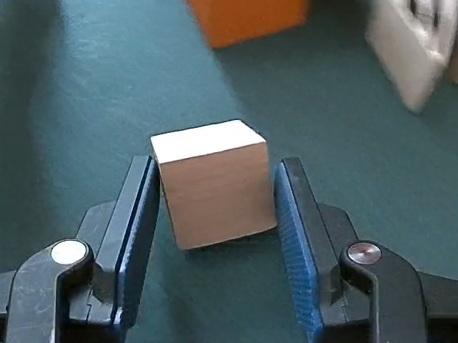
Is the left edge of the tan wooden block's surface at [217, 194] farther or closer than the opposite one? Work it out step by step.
Normal (right, down, forward): x=0.22, y=0.48, z=-0.85
Result: closer
